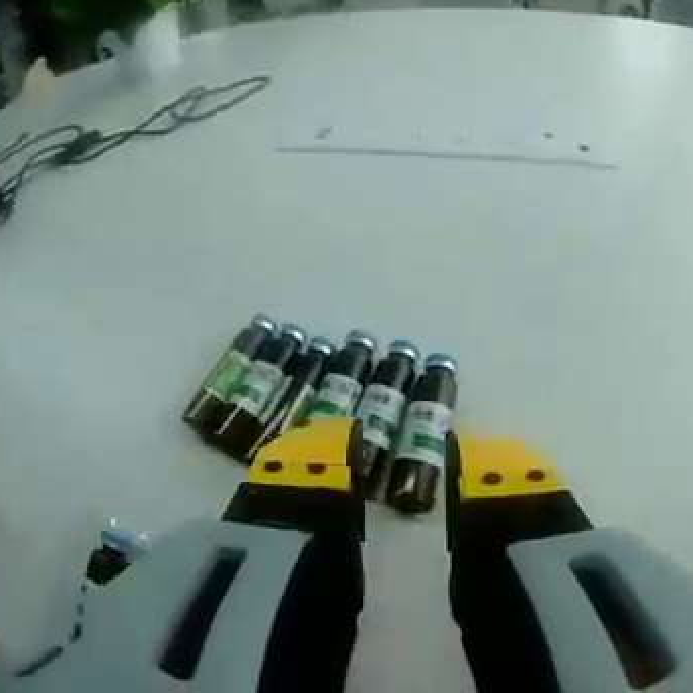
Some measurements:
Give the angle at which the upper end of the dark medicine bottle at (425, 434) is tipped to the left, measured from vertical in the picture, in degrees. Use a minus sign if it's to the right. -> -14
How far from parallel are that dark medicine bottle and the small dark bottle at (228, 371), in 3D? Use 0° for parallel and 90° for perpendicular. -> 7 degrees
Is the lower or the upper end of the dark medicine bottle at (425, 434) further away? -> the upper end
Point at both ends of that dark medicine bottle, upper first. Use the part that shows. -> (444, 354) and (405, 512)
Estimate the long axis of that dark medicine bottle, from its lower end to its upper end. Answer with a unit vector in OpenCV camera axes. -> (0.32, -0.82, 0.47)
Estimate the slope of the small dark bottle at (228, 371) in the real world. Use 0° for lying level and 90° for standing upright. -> 0 degrees
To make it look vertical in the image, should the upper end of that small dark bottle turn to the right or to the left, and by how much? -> turn it 35 degrees to the left
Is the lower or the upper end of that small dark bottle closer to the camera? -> the lower end
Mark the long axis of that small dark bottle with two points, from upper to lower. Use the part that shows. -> (267, 316) and (191, 425)
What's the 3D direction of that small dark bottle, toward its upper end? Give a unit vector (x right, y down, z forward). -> (0.44, -0.78, 0.44)
